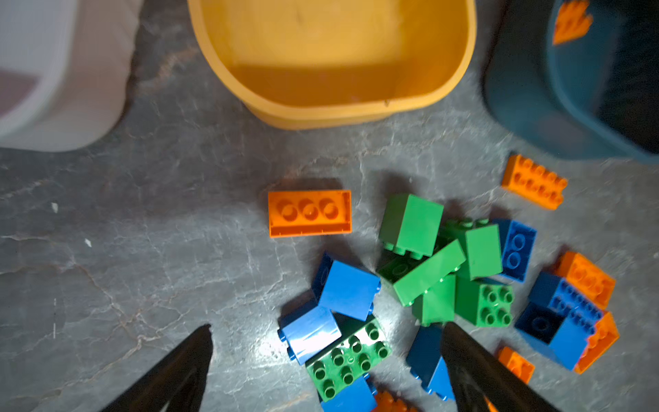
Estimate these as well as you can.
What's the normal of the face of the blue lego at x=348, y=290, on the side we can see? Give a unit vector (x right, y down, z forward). [0.23, 0.02, -0.97]
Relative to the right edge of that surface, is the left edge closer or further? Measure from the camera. closer
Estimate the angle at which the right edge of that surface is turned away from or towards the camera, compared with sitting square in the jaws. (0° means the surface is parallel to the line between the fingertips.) away by 12°
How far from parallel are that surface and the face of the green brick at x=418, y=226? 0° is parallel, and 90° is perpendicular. 2°
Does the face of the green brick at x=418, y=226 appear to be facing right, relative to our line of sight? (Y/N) Y
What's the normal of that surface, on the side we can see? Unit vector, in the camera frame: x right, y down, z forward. [0.20, 0.02, -0.98]
